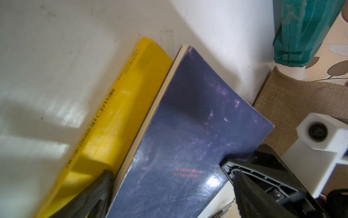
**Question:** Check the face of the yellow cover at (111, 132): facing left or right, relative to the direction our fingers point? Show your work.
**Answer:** Normal (right, down, forward): (0.52, 0.38, -0.77)
Fingers: (-0.01, -0.45, 0.89)
Result: right

